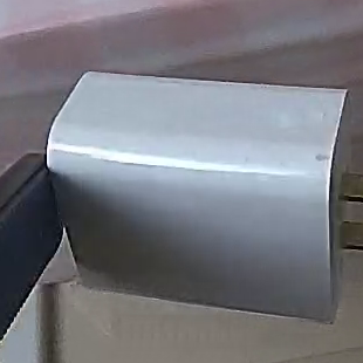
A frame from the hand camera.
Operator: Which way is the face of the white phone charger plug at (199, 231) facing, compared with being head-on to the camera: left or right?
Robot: Left
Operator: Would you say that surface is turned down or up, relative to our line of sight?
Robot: Down
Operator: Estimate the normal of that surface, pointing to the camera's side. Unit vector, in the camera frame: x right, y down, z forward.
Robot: x=-0.27, y=0.58, z=-0.77
